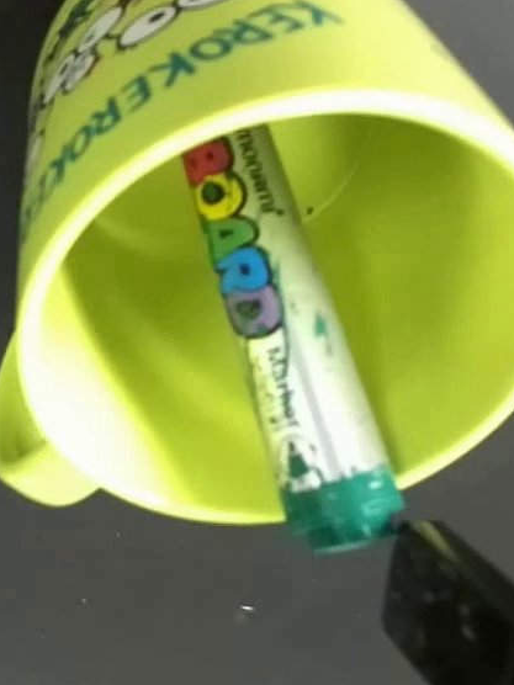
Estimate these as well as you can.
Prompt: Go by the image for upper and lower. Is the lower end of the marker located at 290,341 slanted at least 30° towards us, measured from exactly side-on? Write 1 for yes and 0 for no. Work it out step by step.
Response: Ends: lower 356,547; upper 225,135
Axis, upper to lower (right, down, forward): x=0.28, y=0.92, z=-0.28
Result: 0

